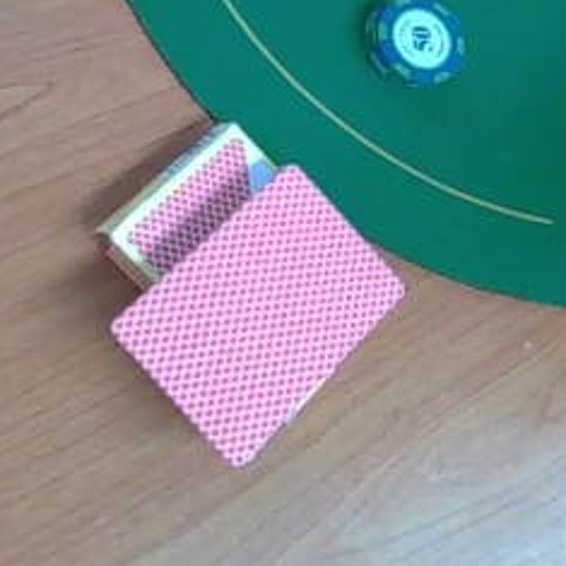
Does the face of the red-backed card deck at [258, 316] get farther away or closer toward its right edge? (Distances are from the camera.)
Farther away
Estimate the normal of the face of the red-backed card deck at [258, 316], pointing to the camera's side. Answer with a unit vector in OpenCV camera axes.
(0.31, -0.15, -0.94)
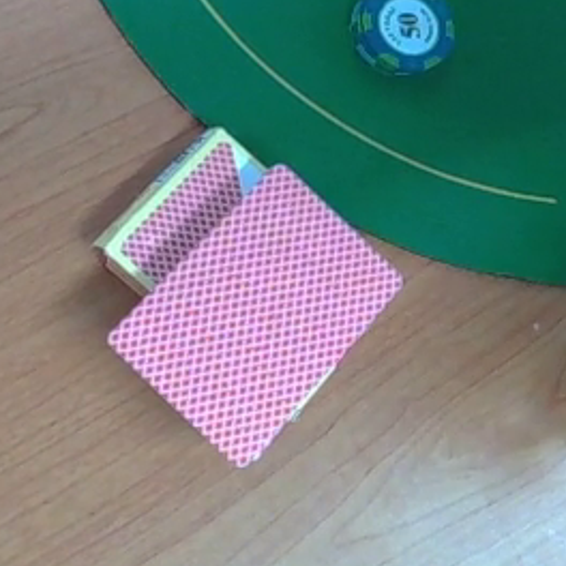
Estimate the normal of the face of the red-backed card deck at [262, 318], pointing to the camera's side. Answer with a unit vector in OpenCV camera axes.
(0.24, -0.14, -0.96)
